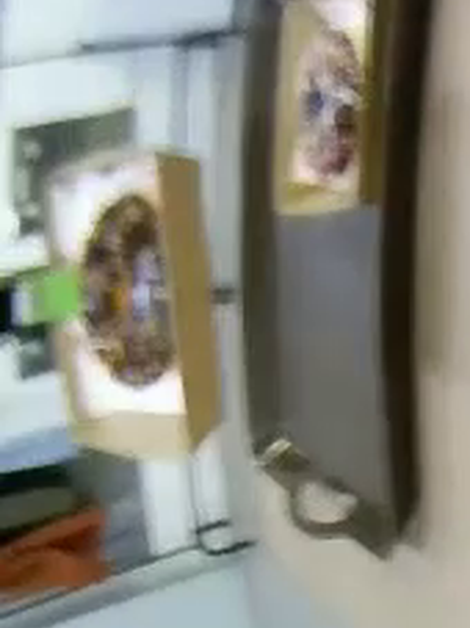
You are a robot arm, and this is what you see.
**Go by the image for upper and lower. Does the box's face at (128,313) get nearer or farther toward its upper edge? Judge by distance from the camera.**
Nearer

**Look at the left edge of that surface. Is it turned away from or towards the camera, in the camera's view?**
Away from the camera

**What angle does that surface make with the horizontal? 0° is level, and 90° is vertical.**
21 degrees

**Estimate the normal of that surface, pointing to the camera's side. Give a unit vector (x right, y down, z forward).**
x=-0.79, y=0.11, z=-0.60

